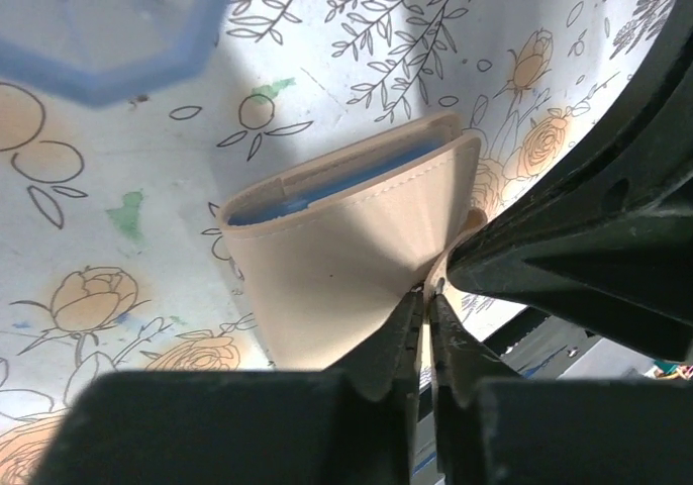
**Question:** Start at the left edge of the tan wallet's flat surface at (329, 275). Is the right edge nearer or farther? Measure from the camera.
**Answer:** Farther.

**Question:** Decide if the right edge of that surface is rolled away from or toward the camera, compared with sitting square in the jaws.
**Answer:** Away.

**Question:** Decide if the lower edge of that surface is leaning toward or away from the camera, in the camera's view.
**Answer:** Away.

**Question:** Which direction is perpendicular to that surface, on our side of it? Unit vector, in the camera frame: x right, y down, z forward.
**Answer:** [0.35, 0.59, -0.73]

